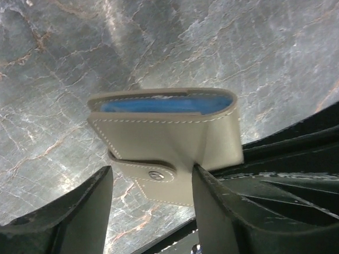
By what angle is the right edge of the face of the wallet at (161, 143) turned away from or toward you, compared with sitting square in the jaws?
14° toward
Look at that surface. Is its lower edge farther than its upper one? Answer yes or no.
yes
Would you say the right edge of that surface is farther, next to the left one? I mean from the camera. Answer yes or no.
no
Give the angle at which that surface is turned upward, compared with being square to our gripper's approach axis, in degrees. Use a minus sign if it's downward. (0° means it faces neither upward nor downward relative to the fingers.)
-2
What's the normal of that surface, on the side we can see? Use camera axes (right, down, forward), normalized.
[-0.21, 0.74, -0.64]
